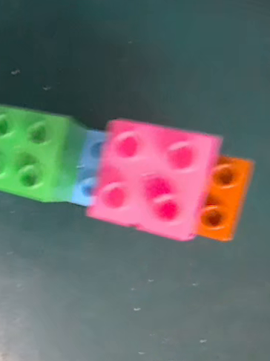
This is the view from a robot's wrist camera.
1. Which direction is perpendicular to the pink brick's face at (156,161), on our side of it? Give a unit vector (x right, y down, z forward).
[0.10, 0.10, -0.99]
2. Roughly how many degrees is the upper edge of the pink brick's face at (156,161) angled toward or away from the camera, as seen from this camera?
4° toward
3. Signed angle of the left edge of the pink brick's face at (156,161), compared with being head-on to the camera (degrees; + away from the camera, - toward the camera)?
-8
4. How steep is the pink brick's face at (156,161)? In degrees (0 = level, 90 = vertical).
27°
